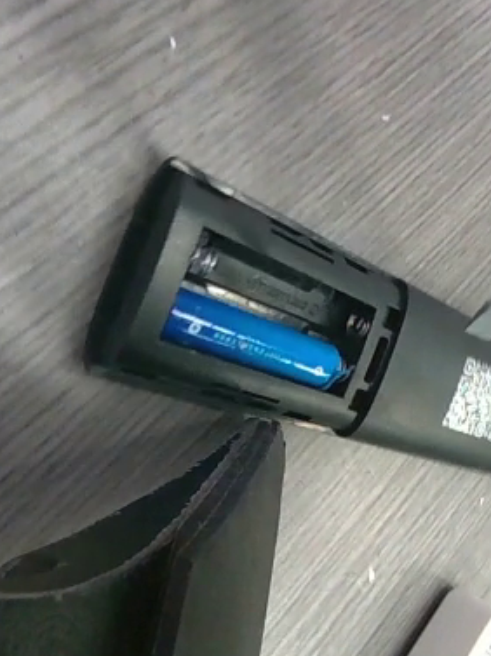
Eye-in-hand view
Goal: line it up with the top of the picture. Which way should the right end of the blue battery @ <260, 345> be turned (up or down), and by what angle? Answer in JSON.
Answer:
{"turn": "up", "degrees": 18}
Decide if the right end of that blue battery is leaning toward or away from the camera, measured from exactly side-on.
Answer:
Away
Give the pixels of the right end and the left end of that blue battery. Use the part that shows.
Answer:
<347, 373> and <168, 314>
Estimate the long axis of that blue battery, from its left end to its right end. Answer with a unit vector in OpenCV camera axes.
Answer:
(0.81, 0.28, 0.51)
